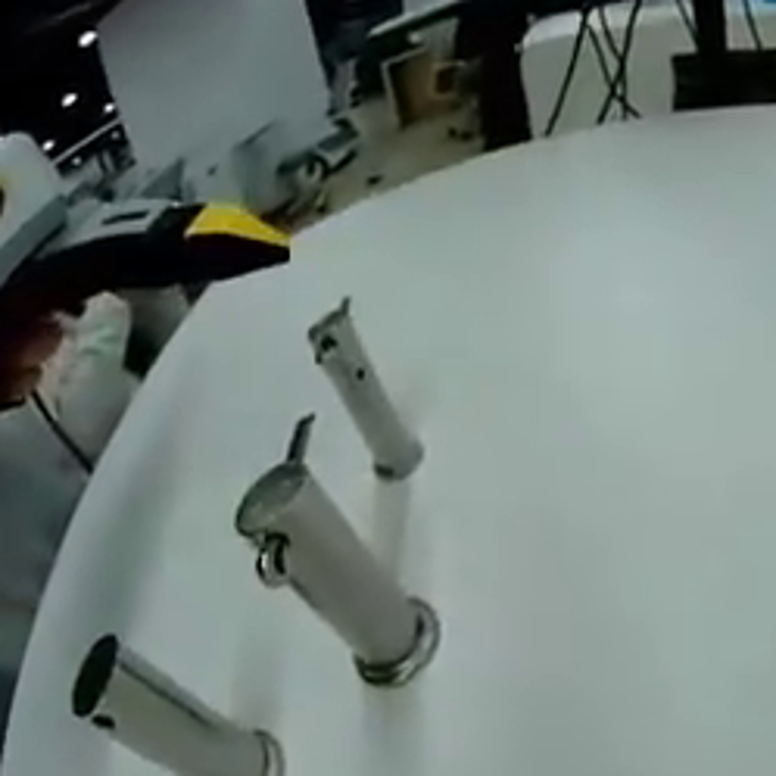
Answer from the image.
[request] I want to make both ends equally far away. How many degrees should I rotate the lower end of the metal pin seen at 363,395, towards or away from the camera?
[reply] turn it 30 degrees towards the camera
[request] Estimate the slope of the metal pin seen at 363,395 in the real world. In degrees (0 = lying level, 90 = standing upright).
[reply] 89 degrees
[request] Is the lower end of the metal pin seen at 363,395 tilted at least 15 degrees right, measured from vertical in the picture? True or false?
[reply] true
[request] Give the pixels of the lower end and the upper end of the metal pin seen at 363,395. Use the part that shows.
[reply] 409,474 and 320,315
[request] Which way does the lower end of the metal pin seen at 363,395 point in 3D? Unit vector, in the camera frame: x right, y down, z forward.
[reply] [0.43, 0.75, 0.50]
